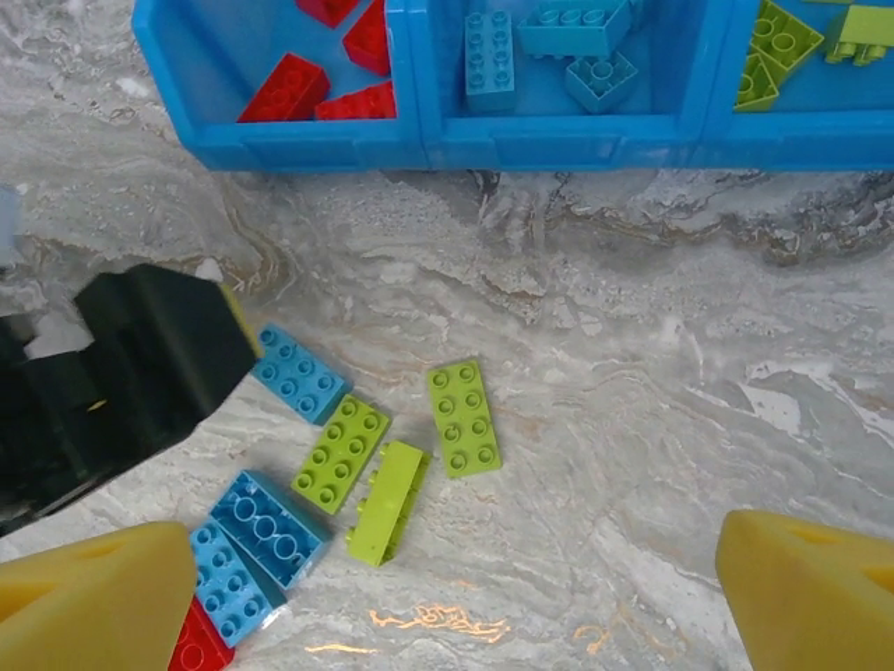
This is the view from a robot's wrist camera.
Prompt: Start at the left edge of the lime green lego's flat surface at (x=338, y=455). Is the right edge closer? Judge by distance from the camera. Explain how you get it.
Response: Normal (right, down, forward): [-0.14, -0.27, -0.95]
Result: yes

